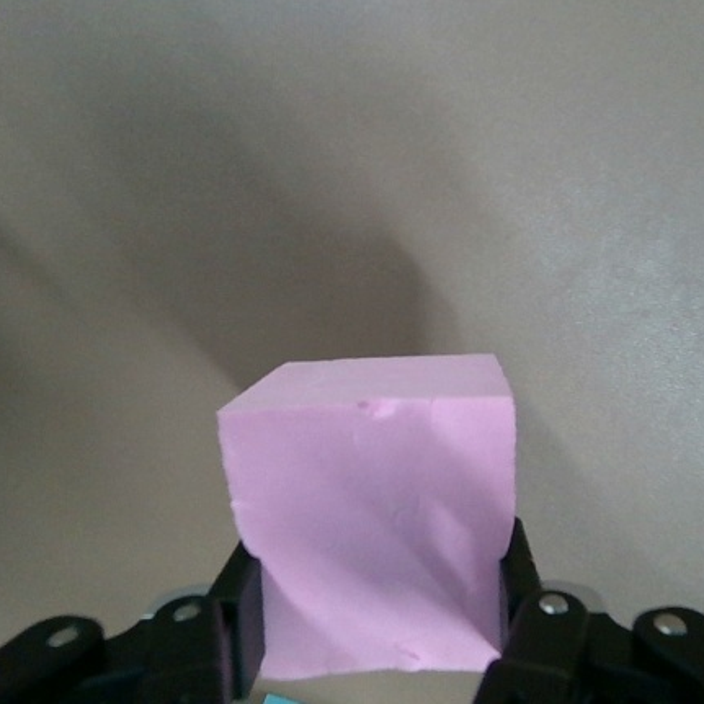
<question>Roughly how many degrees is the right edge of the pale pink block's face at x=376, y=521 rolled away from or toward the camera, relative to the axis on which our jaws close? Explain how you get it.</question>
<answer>Normal (right, down, forward): [-0.11, 0.24, -0.96]
Line between the fingertips: [0.99, -0.01, -0.11]
Result: 0°.</answer>
